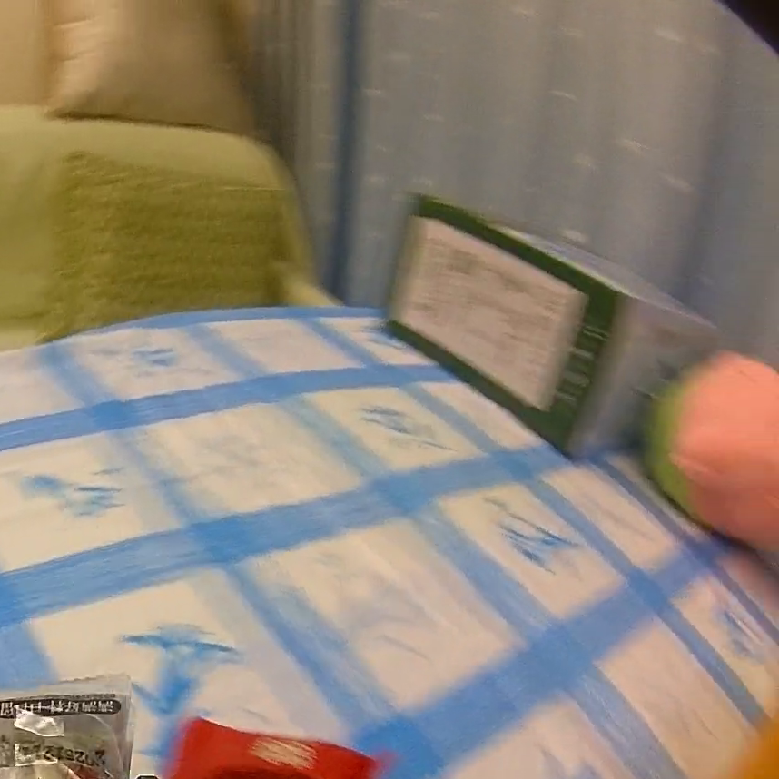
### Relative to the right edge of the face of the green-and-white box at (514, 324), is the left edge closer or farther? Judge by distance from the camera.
farther

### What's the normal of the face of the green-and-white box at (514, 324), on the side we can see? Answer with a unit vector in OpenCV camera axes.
[-0.65, 0.04, -0.76]

